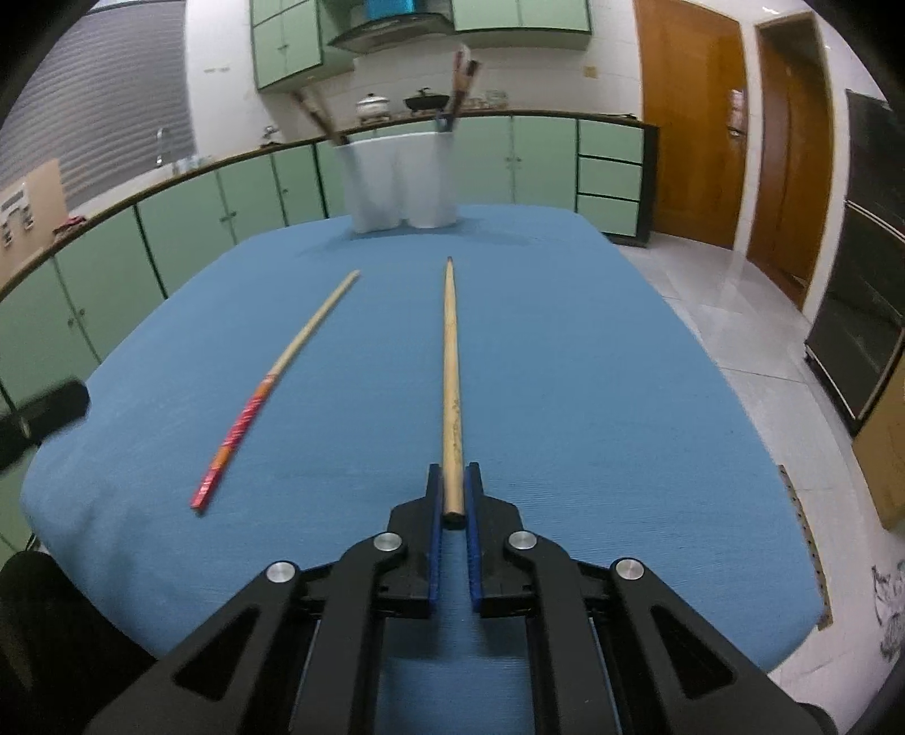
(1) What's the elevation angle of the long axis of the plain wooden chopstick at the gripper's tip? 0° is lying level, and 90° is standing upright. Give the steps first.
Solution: Ends: upper (449, 258); lower (453, 523)
Axis, lower to upper (right, down, forward): (-0.01, -0.61, 0.80)
Up: (-0.07, -0.78, -0.62)
Result: 1°
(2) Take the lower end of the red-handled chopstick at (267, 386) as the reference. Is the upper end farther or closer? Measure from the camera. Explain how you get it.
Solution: Ends: upper (358, 270); lower (193, 511)
Axis, lower to upper (right, down, forward): (0.12, -0.62, 0.77)
Result: Farther
